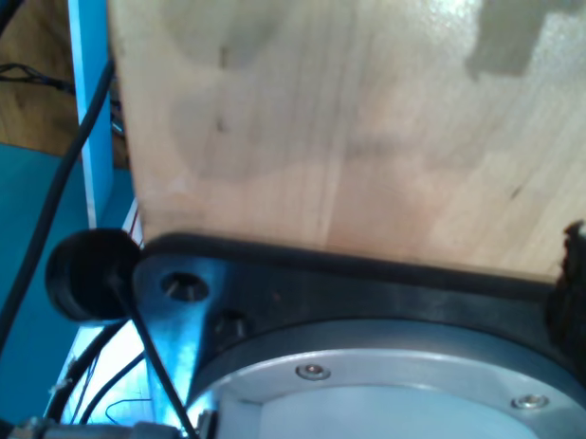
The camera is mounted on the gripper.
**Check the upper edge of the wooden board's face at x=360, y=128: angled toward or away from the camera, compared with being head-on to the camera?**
toward the camera

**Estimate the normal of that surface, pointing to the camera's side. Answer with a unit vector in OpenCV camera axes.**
[-0.08, 0.72, -0.69]

